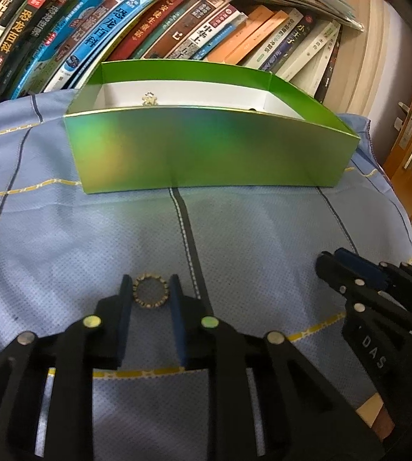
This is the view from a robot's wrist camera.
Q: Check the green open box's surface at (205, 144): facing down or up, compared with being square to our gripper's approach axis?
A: Down.
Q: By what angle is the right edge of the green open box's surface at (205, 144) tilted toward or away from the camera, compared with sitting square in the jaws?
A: 4 degrees away from the camera.
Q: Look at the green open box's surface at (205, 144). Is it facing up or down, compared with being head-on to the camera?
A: Down.
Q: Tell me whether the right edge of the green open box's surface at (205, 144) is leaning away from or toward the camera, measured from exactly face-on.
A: Away from the camera.
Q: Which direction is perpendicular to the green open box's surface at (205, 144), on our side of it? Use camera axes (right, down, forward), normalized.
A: [0.22, 0.81, -0.54]
